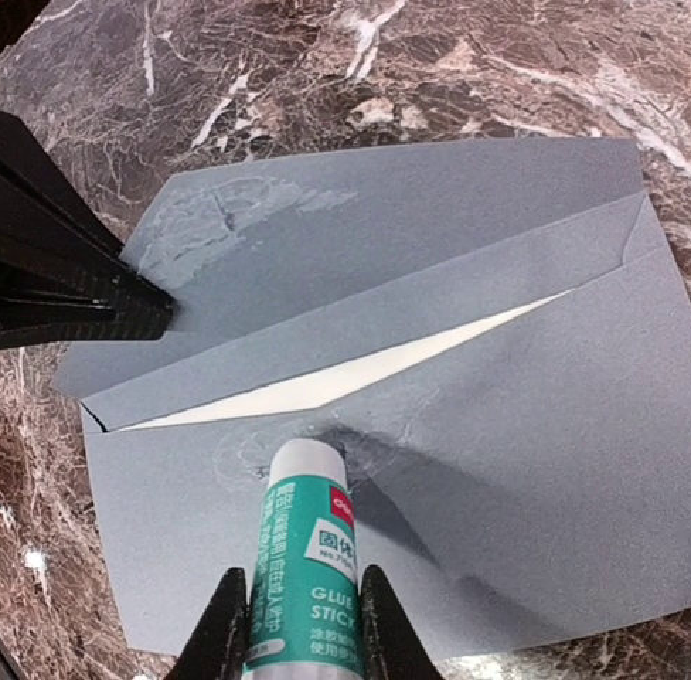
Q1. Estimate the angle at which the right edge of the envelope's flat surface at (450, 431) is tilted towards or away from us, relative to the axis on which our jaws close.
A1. towards by 26 deg

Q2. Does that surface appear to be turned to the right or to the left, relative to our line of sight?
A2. left

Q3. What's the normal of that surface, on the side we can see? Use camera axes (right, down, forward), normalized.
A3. [-0.37, -0.13, -0.92]

